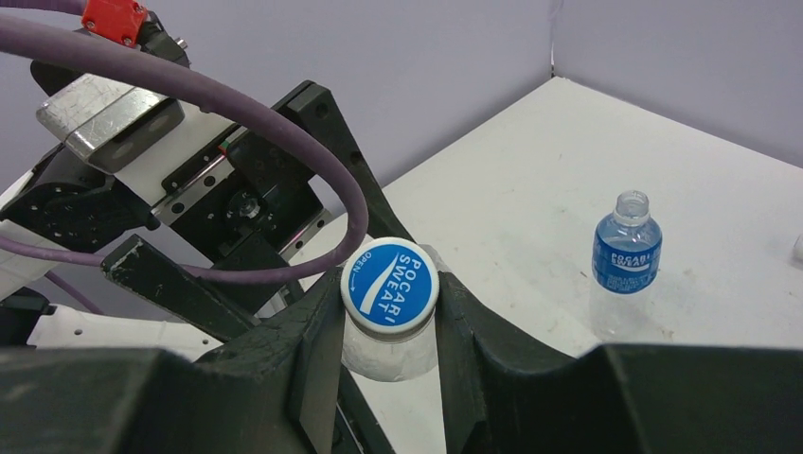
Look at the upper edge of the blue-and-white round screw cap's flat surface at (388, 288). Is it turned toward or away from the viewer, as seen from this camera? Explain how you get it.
Normal (right, down, forward): x=0.04, y=-0.38, z=-0.93
Result: away from the viewer
